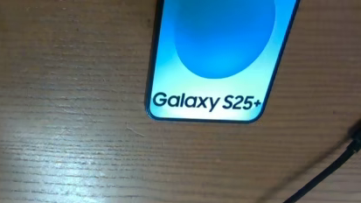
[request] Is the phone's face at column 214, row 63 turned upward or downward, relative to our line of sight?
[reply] Down
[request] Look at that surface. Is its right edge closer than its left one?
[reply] No
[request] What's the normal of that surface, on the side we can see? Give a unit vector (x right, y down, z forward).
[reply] x=0.30, y=0.26, z=-0.92
